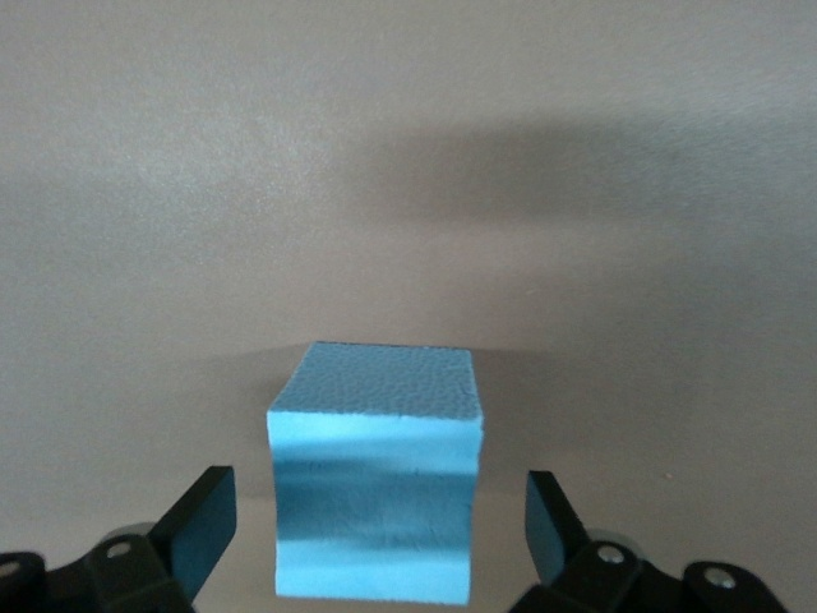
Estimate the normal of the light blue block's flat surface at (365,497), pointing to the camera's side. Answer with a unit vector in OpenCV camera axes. [-0.02, 0.25, -0.97]
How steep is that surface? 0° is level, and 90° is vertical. 1 deg
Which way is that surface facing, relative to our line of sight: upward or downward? down
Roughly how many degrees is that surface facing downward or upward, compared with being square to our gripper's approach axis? down by 10 deg
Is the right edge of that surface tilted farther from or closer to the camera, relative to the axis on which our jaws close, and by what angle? closer by 1 deg
